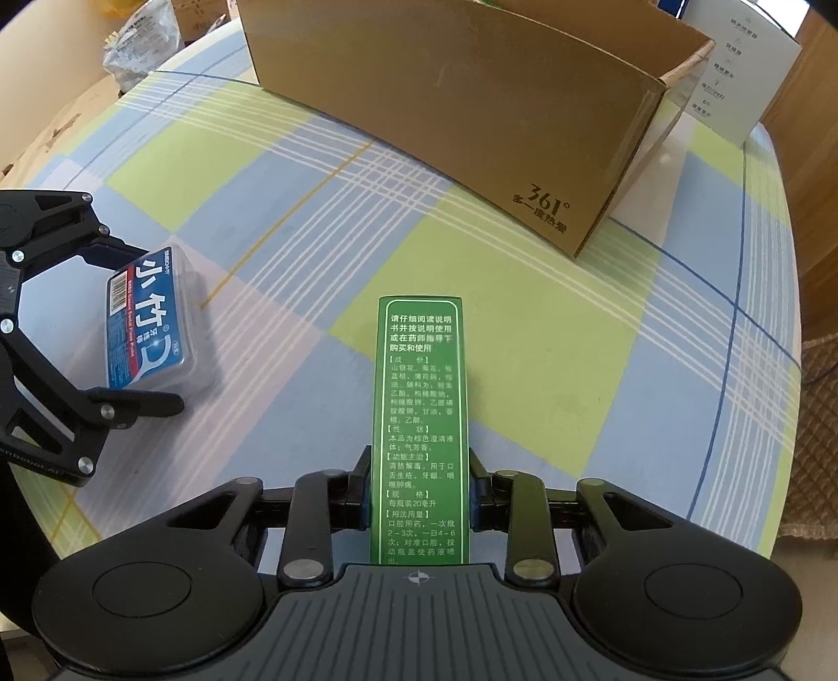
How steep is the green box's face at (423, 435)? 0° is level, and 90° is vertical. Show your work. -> Normal (right, down, forward): (0.03, -0.38, -0.92)
Up: (0.03, -0.40, -0.92)
Result: 1 deg
